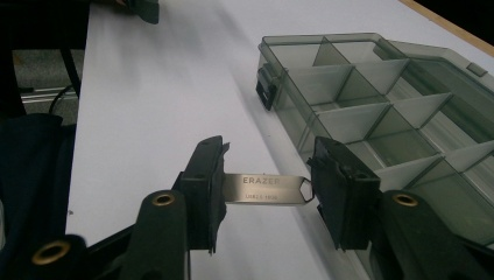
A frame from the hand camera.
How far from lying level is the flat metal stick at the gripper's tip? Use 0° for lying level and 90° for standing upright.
8°

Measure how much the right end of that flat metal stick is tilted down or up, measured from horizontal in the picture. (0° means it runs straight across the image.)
down by 2°

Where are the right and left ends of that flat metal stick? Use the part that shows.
column 313, row 192 and column 224, row 188

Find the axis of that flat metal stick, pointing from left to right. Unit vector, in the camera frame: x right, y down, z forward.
[1.00, 0.03, -0.04]

